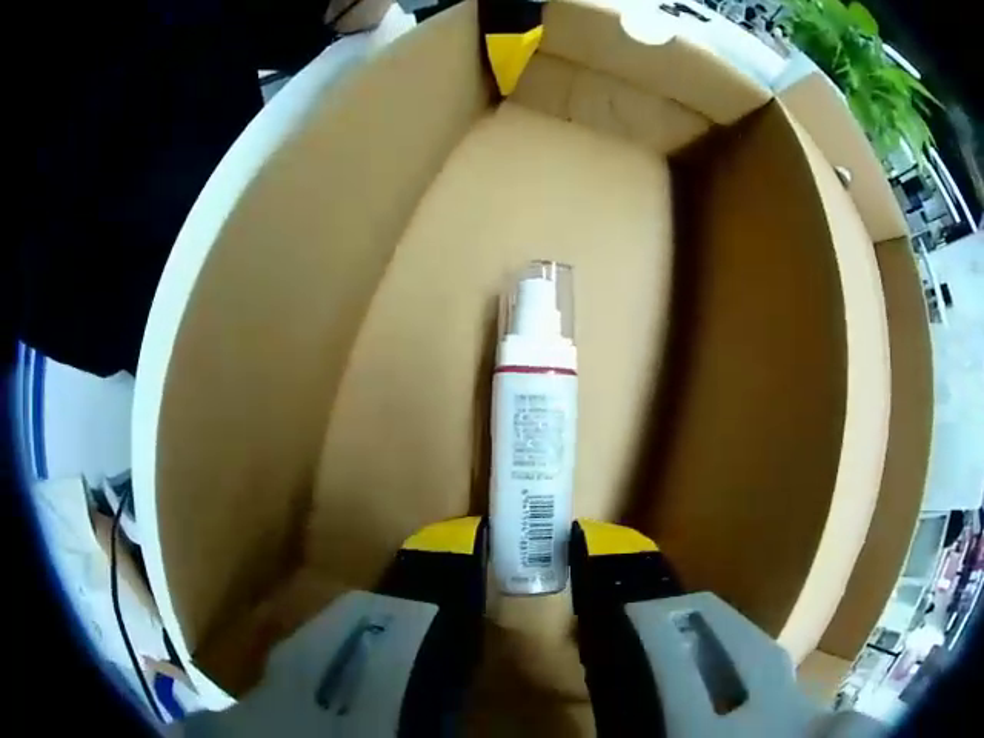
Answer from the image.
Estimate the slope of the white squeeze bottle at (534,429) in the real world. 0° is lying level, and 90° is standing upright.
1 degree
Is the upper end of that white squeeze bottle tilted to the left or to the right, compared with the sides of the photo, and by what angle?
3 degrees to the right
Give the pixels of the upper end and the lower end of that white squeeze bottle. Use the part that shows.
(539,261) and (524,595)
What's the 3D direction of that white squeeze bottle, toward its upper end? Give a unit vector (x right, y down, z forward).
(0.05, -0.99, 0.12)
